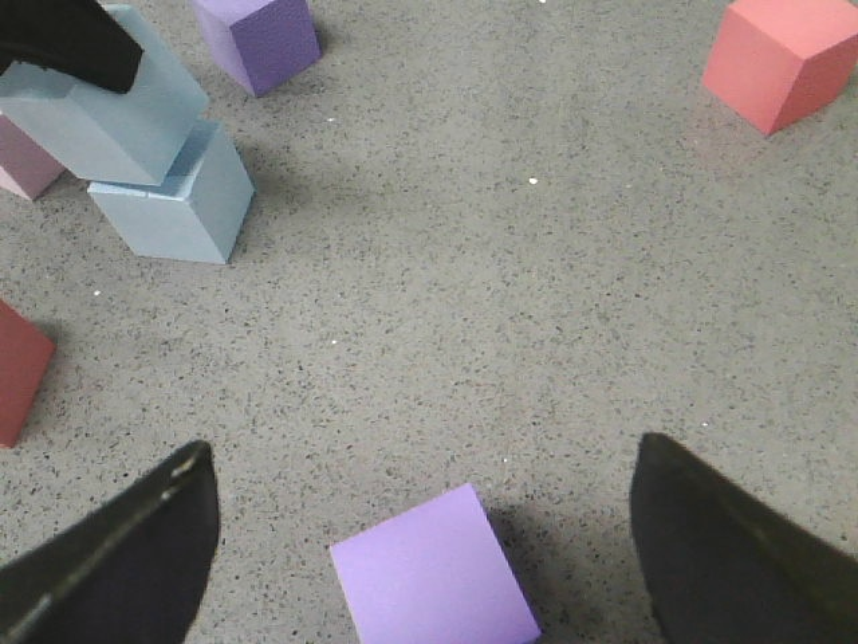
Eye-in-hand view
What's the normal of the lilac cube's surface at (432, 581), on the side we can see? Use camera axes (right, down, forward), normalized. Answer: (-0.06, -0.49, -0.87)
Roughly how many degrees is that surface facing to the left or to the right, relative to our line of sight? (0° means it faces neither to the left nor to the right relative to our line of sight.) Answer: Left by 3°.
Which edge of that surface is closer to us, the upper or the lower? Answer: Lower.
